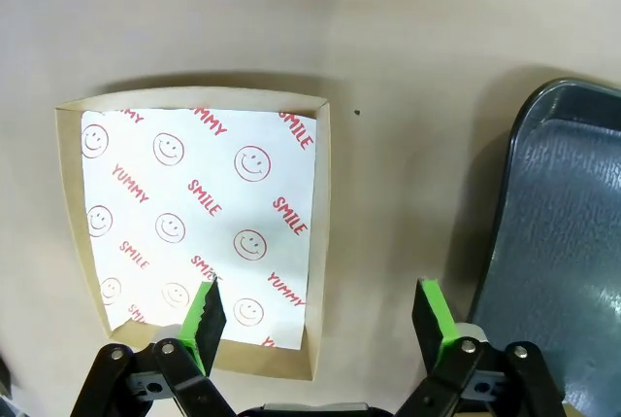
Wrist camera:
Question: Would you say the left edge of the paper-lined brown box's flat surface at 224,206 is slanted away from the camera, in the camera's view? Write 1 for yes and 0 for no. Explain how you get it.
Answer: Normal (right, down, forward): x=-0.09, y=0.39, z=-0.92
Result: 1

